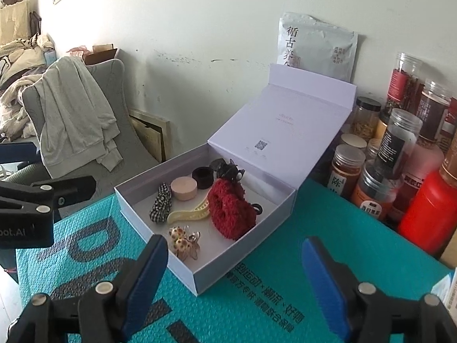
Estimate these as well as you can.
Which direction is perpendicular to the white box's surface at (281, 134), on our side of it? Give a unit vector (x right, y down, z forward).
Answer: [-0.28, -0.57, -0.77]
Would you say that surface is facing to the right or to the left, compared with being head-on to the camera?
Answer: Left.
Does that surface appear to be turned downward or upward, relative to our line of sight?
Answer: Up.
